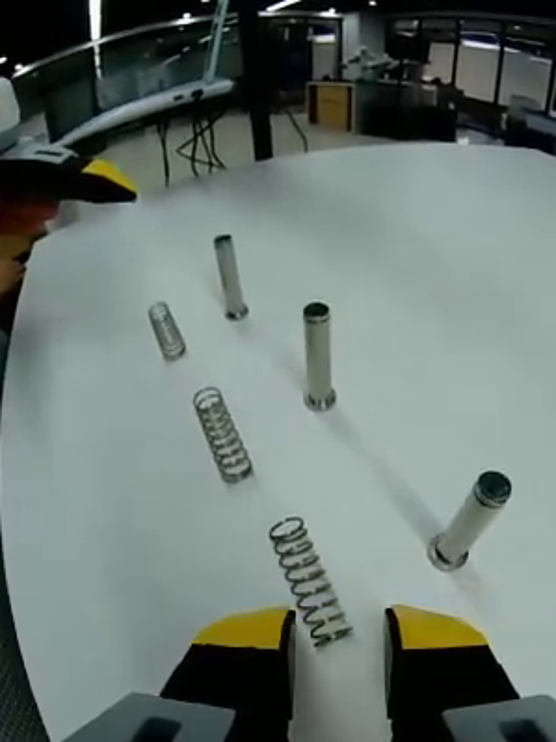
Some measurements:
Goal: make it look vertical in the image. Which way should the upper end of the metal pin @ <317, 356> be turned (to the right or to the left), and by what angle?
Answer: Turn it 2 degrees right.
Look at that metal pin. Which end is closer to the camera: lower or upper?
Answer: Upper.
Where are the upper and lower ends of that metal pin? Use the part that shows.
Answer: <316, 303> and <319, 410>
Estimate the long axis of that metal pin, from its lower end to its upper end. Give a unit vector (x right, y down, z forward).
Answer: [-0.10, -0.72, -0.69]
